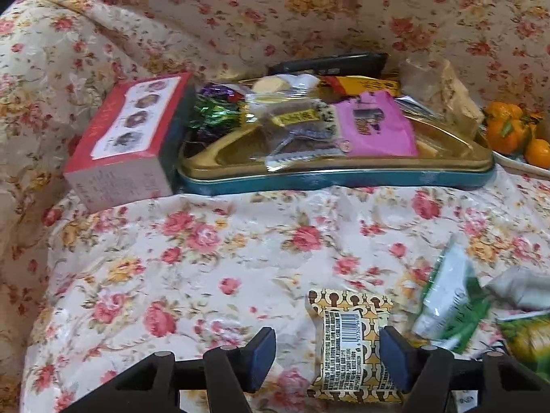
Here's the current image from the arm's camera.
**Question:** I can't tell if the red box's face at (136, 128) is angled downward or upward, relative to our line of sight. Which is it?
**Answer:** Up.

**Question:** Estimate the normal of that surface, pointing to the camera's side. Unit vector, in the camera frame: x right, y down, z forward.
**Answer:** x=0.00, y=-0.61, z=-0.79

